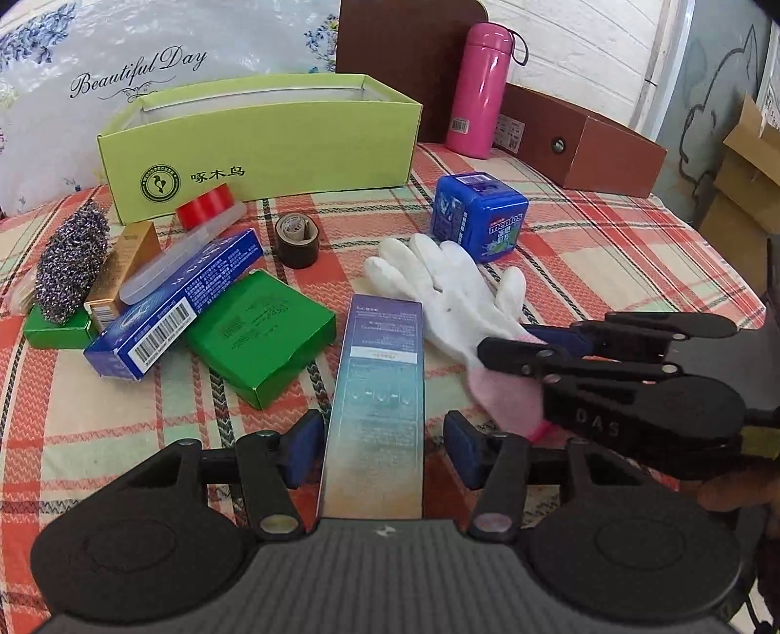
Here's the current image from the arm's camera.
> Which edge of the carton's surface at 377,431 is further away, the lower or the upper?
Upper.
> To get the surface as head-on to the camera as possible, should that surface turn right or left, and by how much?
Turn it 3 degrees left.
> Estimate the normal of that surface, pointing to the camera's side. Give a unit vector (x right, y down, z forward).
x=0.07, y=-0.74, z=-0.67
